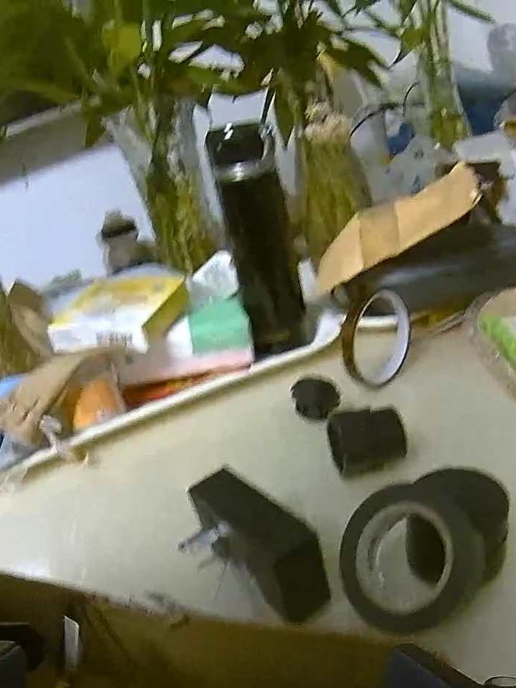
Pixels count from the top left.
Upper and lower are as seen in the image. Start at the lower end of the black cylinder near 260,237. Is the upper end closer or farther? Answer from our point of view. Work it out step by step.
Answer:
Ends: upper 235,123; lower 281,353
Axis, lower to upper (right, down, forward): [-0.17, -0.92, -0.36]
Result: Closer
